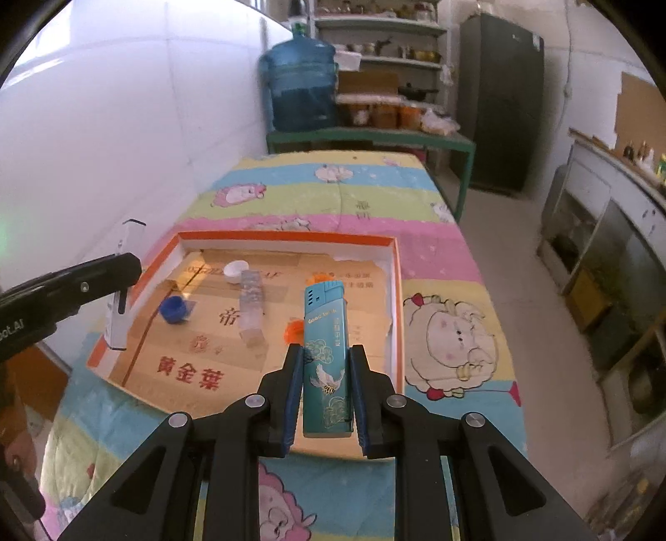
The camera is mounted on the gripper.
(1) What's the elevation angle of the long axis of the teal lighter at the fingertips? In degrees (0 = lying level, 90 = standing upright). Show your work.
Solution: Ends: upper 323,279; lower 328,439
Axis, lower to upper (right, down, forward): [-0.04, -0.77, 0.64]
Up: [-0.02, -0.74, -0.67]
Result: 8 deg.
